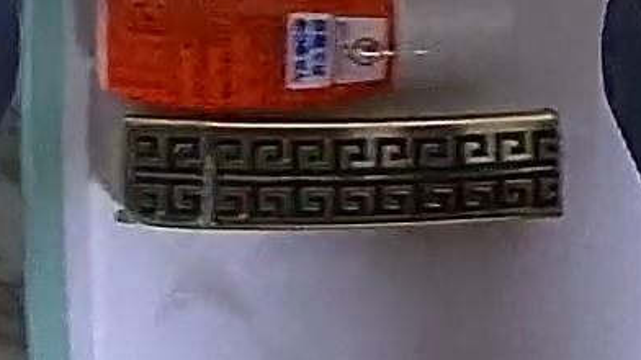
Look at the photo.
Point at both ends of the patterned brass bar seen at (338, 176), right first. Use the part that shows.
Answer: (563, 162) and (112, 175)
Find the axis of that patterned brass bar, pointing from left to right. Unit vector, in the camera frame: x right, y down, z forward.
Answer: (1.00, -0.02, 0.08)
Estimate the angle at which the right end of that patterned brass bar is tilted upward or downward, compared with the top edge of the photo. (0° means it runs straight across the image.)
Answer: upward by 2°
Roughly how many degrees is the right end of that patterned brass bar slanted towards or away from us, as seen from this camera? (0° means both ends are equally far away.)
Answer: away from us by 6°
